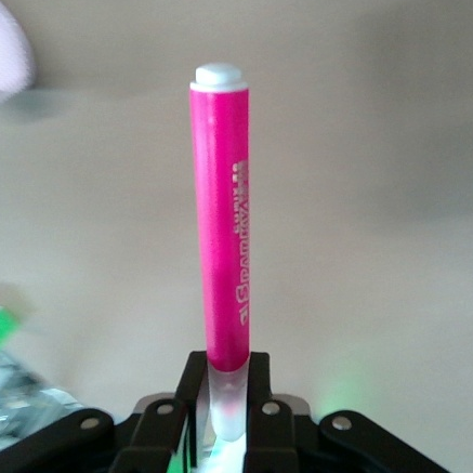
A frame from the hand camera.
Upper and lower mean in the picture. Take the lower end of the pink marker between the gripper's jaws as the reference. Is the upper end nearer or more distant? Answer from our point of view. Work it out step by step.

Ends: upper x=214, y=64; lower x=232, y=440
Axis, lower to upper (right, down, forward): (-0.03, -0.86, -0.51)
Result: Nearer.

